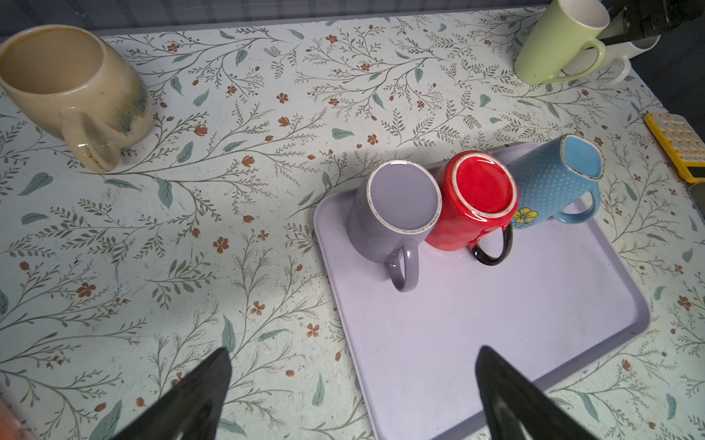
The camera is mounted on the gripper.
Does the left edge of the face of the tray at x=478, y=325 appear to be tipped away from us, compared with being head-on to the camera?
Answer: Nope
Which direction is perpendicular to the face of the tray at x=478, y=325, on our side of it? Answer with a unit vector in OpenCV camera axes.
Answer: (0.14, -0.35, -0.92)
